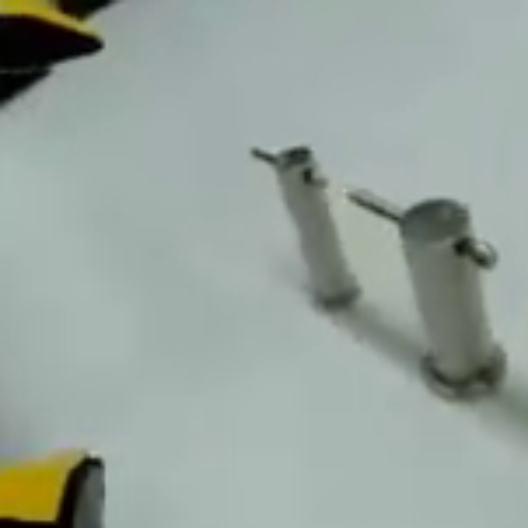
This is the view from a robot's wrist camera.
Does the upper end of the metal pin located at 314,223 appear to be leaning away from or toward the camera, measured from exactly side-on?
toward the camera
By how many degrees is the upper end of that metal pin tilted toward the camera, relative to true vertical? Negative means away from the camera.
0
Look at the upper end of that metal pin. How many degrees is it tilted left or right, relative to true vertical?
0°
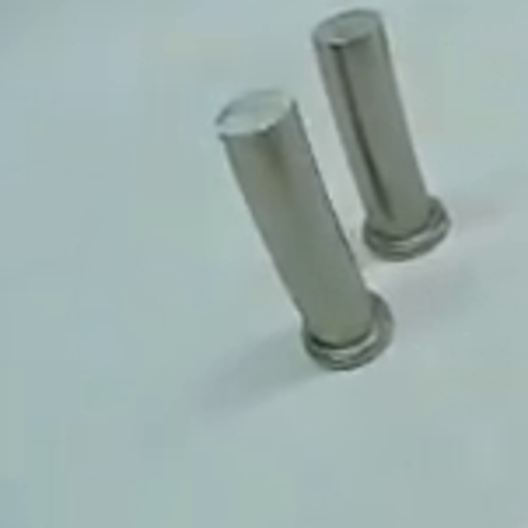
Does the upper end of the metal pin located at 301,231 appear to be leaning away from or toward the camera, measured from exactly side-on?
toward the camera
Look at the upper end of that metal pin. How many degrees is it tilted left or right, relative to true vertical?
right by 1°
